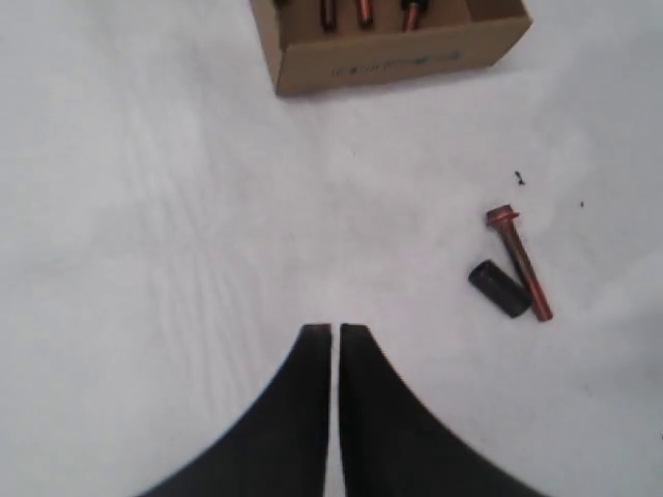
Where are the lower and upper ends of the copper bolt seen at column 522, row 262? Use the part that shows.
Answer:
column 548, row 320 and column 497, row 208
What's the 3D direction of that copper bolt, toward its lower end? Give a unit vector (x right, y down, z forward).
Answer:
[0.39, 0.92, -0.05]
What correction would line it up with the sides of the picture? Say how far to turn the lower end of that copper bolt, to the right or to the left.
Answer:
turn it 25 deg left
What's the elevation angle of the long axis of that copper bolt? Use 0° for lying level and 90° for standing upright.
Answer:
3 deg
